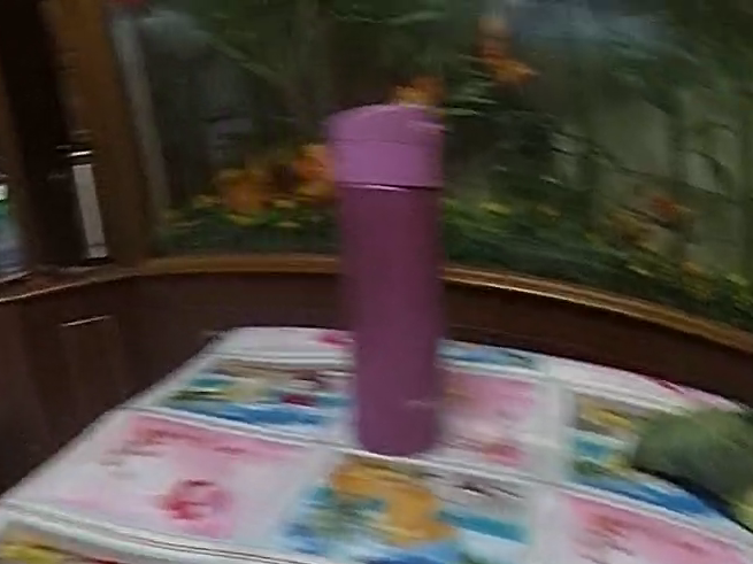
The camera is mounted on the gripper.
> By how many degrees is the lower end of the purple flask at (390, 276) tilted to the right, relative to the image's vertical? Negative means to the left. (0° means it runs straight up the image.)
4
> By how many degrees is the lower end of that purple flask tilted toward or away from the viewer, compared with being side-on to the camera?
Away by 12°.
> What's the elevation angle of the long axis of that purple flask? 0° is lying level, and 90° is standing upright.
88°.
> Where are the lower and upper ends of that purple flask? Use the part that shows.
(395, 454) and (372, 103)
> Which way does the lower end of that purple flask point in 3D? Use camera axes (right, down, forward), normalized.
(0.02, 0.98, 0.20)
